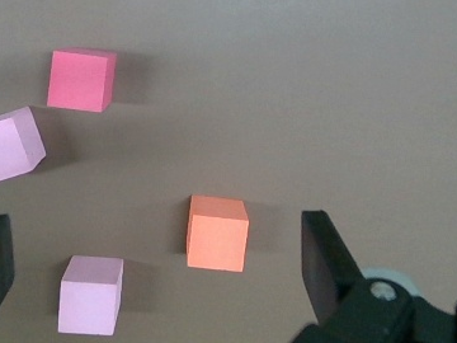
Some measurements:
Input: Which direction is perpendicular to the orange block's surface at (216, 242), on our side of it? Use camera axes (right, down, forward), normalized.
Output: (0.05, 0.31, -0.95)
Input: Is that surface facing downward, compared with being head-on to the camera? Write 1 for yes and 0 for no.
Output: 1
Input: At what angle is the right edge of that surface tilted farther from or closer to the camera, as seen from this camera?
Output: 2 degrees farther.
